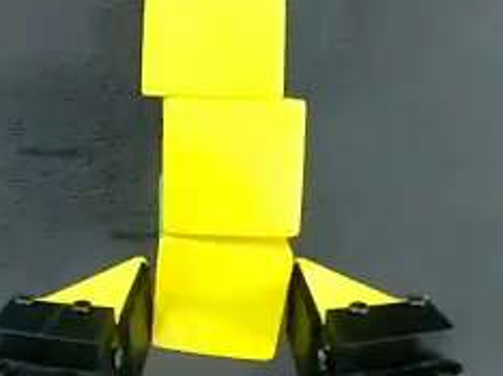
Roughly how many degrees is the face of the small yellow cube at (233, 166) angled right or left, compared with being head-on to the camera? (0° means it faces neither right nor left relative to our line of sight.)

0 degrees

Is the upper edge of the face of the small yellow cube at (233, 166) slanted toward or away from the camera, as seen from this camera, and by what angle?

10 degrees toward the camera

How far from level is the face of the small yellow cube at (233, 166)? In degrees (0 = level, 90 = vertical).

1 degree

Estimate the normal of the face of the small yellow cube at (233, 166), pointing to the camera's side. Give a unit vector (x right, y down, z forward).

[0.04, 0.21, -0.98]

